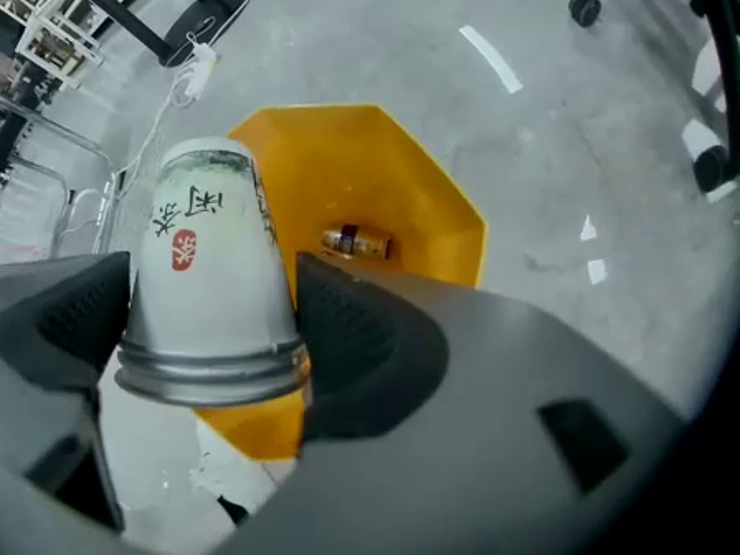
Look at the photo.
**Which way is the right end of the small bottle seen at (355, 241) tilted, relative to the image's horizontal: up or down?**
down

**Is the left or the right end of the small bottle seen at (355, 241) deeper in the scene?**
the left end

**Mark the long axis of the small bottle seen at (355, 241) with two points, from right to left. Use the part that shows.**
(390, 246) and (322, 235)

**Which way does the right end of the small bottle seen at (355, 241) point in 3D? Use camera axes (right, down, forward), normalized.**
x=0.98, y=0.21, z=-0.07

